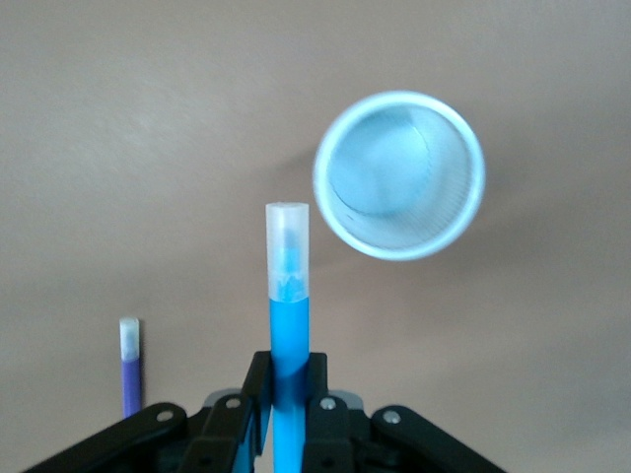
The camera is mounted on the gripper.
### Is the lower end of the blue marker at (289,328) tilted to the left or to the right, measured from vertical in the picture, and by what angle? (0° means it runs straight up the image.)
To the right by 1 deg.

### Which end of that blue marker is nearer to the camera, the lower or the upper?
The upper end.

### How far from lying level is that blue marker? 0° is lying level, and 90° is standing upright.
5 deg.

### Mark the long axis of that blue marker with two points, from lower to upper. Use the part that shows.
(292,472) and (286,203)

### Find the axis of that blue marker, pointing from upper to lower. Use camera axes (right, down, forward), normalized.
x=0.01, y=0.99, z=0.17

